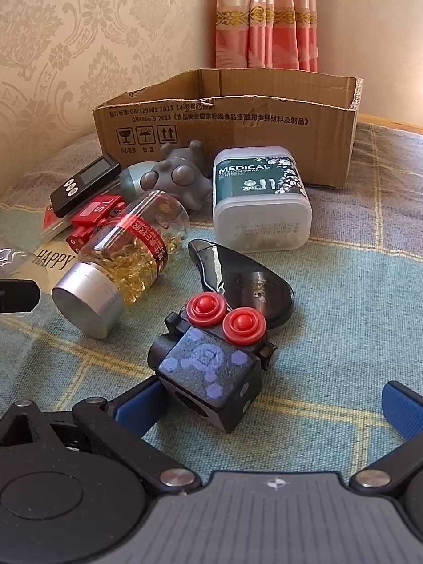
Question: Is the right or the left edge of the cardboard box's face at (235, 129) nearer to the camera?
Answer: right

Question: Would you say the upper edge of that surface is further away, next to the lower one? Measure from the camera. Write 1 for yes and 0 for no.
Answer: 0

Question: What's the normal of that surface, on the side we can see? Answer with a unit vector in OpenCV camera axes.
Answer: x=-0.34, y=0.69, z=-0.64

